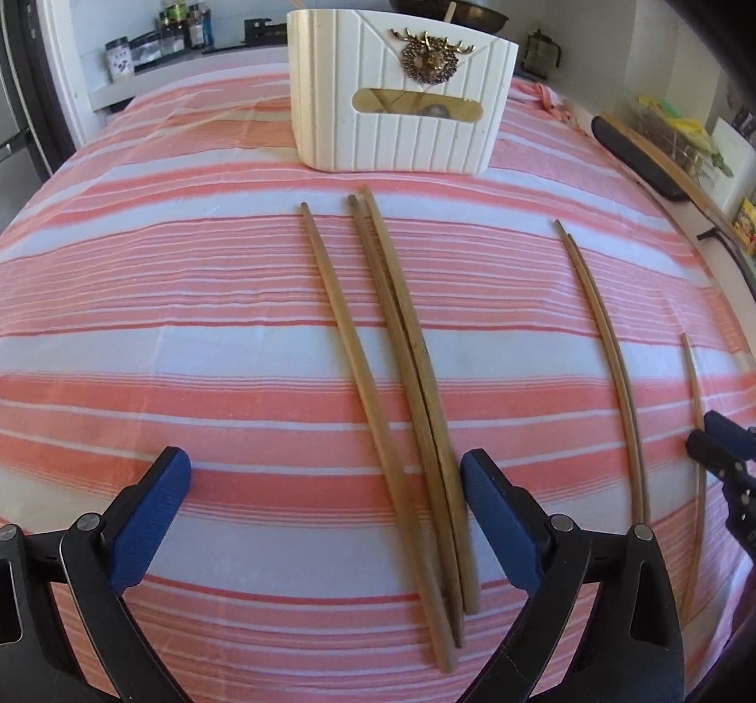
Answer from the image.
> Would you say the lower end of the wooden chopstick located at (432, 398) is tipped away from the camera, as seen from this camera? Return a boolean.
False
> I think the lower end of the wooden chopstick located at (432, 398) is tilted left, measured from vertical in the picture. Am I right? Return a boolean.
False
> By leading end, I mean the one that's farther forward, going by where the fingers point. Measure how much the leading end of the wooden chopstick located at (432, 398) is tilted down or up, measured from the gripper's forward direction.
Up by 44°
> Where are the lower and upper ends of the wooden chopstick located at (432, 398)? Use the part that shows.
(471, 614) and (363, 186)
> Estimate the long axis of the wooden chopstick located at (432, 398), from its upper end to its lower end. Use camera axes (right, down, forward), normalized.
[0.18, 0.85, -0.50]
